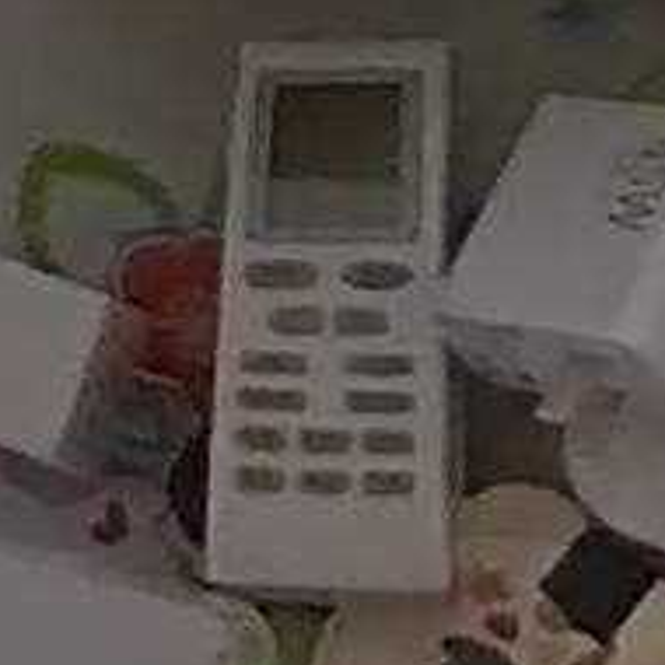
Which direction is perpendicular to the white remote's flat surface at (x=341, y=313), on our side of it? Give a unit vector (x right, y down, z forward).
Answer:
x=-0.27, y=-0.34, z=-0.90
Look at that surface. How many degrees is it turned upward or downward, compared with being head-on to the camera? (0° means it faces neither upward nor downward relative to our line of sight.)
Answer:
21 degrees upward.
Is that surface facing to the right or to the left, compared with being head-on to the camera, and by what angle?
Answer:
17 degrees to the left.
